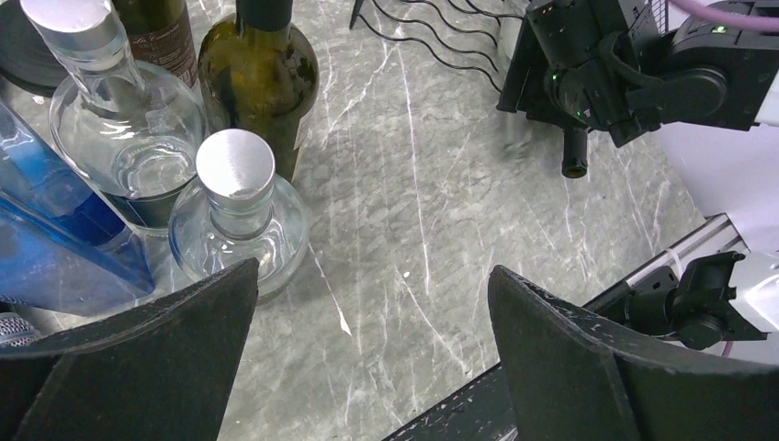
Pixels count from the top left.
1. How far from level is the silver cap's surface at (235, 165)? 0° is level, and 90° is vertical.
3°.
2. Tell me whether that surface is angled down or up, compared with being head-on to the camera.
Up.
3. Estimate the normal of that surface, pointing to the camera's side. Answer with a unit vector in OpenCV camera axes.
x=0.32, y=-0.24, z=-0.92
